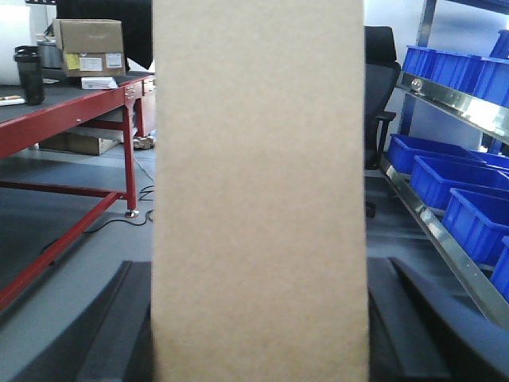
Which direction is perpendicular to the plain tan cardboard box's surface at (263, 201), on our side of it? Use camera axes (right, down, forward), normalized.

(0.02, -0.02, -1.00)

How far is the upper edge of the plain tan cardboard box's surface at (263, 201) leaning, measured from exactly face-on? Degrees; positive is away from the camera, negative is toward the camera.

0

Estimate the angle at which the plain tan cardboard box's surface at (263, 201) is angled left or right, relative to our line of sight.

2 degrees right

